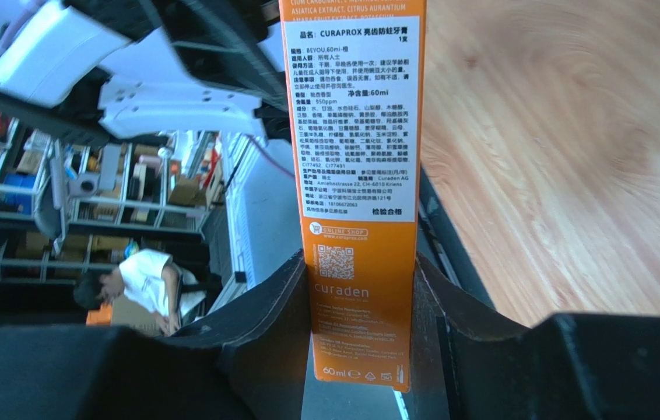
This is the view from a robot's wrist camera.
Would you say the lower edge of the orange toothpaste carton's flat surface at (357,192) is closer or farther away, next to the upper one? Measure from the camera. Farther away
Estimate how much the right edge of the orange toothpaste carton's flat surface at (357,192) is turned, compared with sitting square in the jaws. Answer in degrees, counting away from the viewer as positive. -8
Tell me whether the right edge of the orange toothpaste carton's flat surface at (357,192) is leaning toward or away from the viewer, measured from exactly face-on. Toward the viewer
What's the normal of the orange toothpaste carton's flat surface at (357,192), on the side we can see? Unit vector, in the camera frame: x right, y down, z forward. (-0.22, 0.38, -0.90)
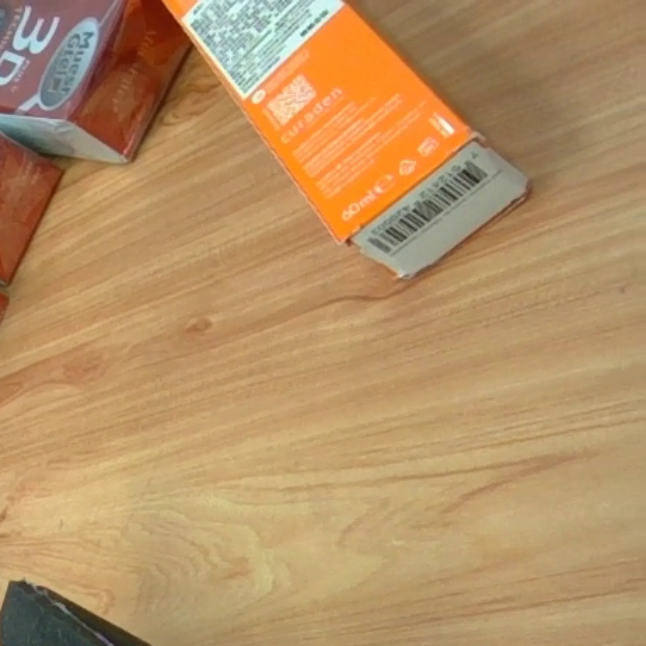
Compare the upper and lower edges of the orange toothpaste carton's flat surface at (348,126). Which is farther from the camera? The upper edge
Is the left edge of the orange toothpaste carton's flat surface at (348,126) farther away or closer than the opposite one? Farther away
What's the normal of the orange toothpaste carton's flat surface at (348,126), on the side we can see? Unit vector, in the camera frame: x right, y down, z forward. (-0.51, -0.35, -0.79)
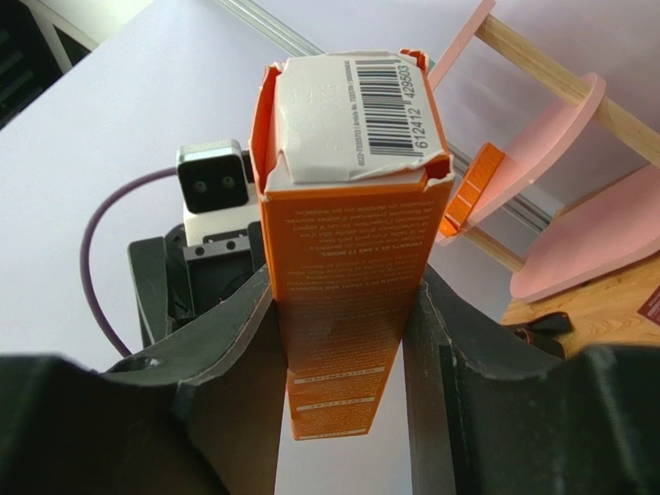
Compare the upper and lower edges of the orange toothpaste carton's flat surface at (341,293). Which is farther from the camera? The lower edge
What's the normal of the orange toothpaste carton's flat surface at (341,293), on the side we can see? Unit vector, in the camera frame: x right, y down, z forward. (0.07, 0.80, -0.60)
